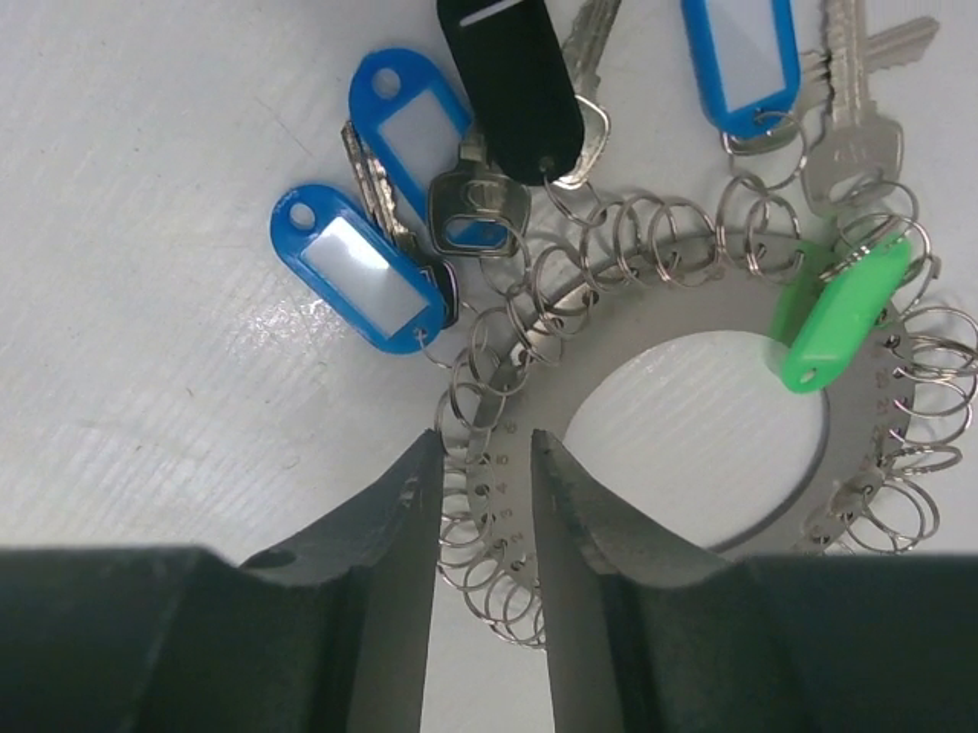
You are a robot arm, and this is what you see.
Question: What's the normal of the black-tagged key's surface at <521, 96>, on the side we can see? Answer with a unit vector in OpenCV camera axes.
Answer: [0.13, 0.42, -0.90]

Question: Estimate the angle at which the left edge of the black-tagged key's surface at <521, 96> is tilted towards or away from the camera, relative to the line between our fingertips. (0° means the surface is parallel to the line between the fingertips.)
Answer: 8° towards

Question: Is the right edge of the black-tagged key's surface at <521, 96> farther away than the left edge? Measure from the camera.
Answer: Yes

